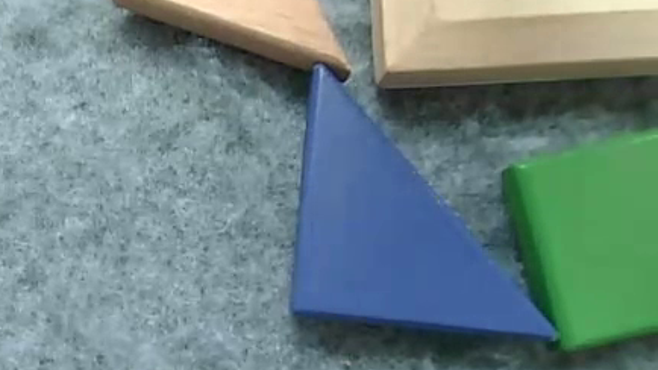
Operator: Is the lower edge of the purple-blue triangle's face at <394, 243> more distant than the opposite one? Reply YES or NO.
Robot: NO
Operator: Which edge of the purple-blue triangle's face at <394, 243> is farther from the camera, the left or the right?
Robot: The right edge
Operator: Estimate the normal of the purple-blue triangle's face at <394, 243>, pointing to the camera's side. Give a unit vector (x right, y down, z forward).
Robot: [0.15, -0.24, -0.96]
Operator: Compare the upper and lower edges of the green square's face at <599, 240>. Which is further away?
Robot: The upper edge
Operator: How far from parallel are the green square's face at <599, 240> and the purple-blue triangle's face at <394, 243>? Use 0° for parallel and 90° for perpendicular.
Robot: 4 degrees
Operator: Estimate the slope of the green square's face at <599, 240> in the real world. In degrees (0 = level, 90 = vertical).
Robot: 4 degrees
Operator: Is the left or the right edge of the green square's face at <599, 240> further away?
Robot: The right edge
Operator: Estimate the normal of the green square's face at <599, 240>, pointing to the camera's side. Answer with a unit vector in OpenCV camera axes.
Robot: [0.10, -0.22, -0.97]
